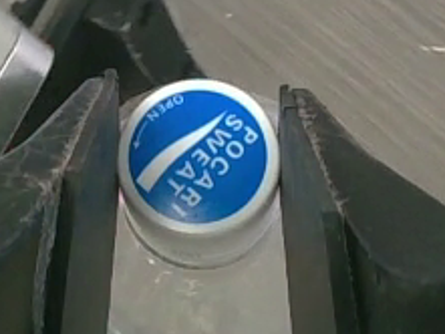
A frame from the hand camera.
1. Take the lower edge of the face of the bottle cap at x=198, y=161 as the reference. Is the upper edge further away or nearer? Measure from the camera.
further away
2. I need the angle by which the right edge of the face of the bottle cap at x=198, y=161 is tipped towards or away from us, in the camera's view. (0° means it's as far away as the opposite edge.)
towards us by 2°
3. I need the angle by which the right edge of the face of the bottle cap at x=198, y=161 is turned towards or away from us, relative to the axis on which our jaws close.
towards us by 1°
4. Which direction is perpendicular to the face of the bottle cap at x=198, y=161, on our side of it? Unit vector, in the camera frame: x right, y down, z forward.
(0.00, -0.20, -0.98)
